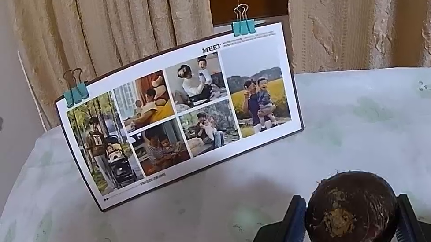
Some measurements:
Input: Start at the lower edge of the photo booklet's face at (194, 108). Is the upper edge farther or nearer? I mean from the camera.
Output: nearer
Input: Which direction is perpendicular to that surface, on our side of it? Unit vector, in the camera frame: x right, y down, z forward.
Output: x=0.14, y=0.23, z=-0.96
